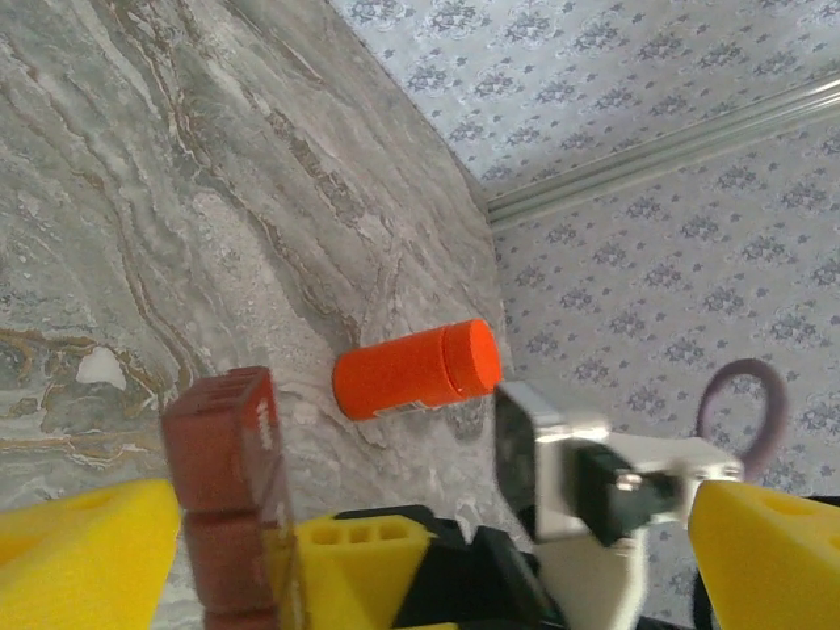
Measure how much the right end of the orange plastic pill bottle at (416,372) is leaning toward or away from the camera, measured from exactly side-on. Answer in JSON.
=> {"direction": "toward", "degrees": 30}
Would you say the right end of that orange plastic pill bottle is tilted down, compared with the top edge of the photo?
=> nope
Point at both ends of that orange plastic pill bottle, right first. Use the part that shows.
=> (498,352) and (334,392)
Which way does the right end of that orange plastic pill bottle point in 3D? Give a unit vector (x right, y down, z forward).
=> (0.85, -0.25, -0.46)
